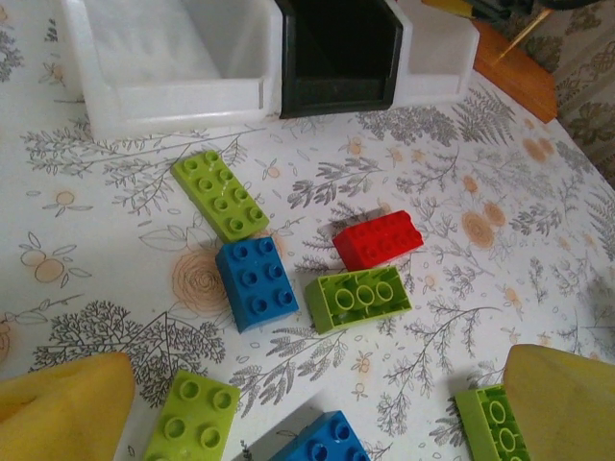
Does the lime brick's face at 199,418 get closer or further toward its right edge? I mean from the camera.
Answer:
Further
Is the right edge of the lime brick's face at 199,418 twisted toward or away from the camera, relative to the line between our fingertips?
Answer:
Away from the camera
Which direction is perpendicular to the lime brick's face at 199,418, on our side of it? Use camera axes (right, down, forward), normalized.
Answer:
x=0.42, y=-0.46, z=-0.79
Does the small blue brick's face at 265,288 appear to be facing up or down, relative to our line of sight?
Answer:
Up
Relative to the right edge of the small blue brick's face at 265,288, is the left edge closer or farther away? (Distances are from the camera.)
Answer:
Closer
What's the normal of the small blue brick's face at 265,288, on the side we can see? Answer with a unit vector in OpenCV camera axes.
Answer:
x=0.39, y=-0.45, z=-0.80
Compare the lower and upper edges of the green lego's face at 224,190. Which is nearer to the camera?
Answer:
The lower edge
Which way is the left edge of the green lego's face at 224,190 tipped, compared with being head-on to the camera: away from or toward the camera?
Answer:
Toward the camera
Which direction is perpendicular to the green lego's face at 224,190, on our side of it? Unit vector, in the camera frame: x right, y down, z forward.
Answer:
x=0.40, y=-0.44, z=-0.80
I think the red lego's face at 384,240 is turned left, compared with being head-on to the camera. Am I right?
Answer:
Nope
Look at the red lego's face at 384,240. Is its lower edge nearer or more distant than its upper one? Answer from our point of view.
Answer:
Nearer
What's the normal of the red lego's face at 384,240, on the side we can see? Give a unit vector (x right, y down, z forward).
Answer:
x=0.38, y=-0.48, z=-0.79
